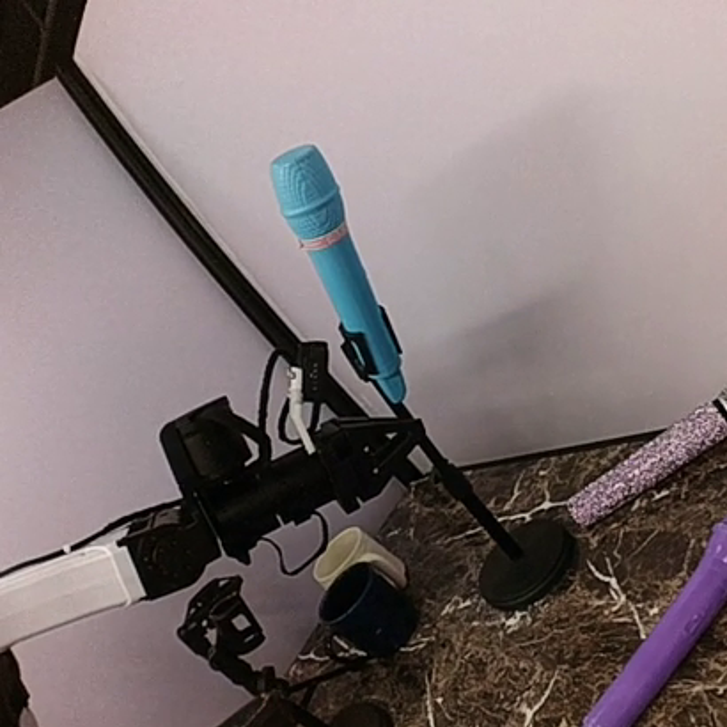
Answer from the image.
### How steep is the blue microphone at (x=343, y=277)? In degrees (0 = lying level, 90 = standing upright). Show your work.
Ends: upper (x=293, y=149); lower (x=397, y=404)
Axis, lower to upper (right, down, forward): [-0.35, -0.75, -0.57]
Up: [-0.65, -0.73, -0.18]
Result: 61 degrees

